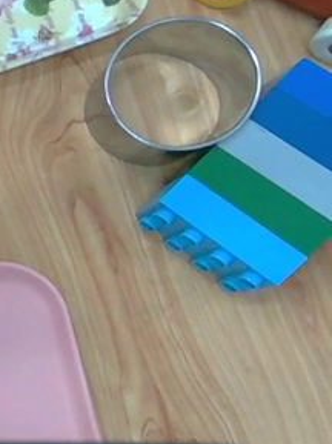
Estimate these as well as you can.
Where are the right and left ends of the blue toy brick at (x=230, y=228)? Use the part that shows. (x=294, y=273) and (x=171, y=186)
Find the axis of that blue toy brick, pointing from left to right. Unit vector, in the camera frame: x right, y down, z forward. (0.73, 0.67, 0.14)
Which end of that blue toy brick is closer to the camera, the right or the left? Left
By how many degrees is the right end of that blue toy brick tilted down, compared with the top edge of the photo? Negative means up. 35
